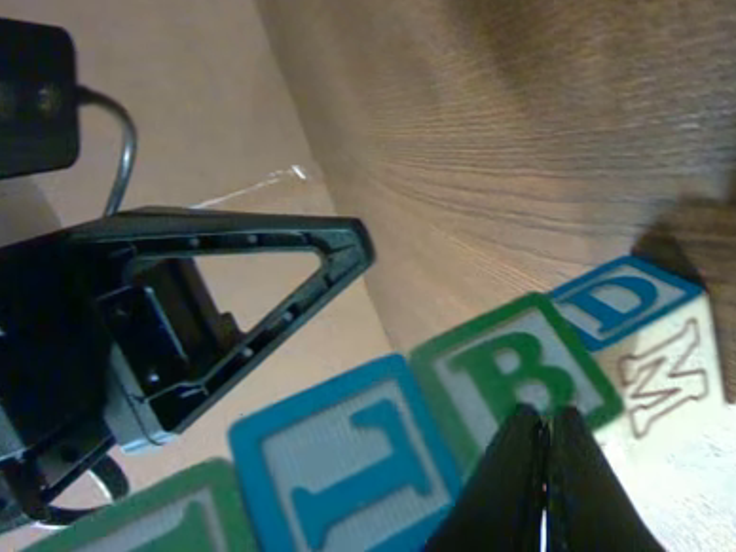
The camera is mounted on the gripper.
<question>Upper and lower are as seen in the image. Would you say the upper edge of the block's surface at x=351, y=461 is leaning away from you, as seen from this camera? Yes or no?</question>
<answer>Yes.</answer>
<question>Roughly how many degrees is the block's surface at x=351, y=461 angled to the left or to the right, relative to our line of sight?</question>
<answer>3 deg to the left.</answer>
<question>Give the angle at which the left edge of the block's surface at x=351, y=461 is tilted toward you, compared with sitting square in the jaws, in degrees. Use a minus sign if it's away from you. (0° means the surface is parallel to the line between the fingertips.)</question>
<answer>11</answer>
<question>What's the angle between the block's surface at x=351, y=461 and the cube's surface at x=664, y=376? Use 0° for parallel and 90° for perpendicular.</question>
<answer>53 deg.</answer>
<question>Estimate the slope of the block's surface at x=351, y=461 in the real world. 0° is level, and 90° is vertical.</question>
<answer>84 deg.</answer>
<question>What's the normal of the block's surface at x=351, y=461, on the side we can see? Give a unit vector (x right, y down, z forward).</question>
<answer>x=-0.03, y=-0.54, z=-0.84</answer>
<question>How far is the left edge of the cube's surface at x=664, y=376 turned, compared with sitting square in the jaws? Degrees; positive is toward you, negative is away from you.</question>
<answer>30</answer>
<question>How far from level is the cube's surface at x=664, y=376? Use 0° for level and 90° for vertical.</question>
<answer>89 deg.</answer>
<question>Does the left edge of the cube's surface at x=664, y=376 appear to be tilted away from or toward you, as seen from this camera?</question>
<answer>Toward me.</answer>
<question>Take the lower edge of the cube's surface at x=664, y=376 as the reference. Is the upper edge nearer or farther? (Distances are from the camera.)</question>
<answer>Nearer.</answer>
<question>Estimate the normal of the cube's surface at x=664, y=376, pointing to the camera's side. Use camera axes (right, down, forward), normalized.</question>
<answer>x=0.25, y=0.30, z=-0.92</answer>
